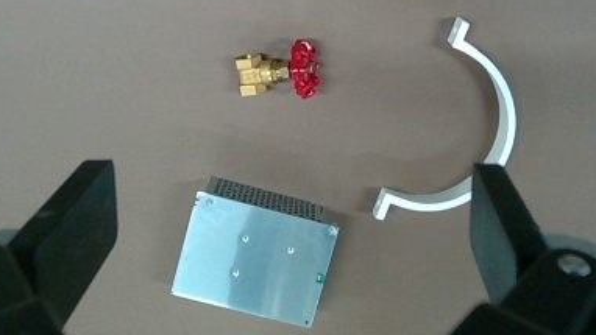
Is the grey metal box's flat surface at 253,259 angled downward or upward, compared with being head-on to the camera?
down
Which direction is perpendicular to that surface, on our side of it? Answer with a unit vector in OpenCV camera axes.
[-0.02, 0.34, -0.94]
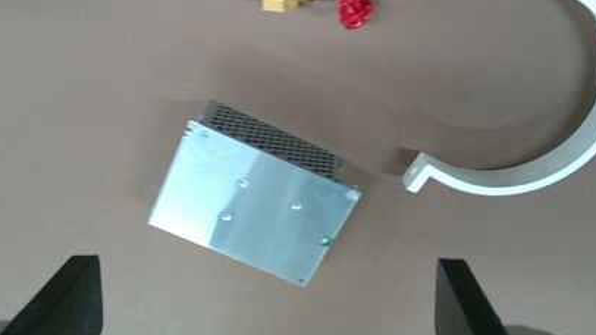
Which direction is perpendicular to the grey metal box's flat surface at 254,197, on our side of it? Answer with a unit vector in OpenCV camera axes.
[-0.08, 0.52, -0.85]
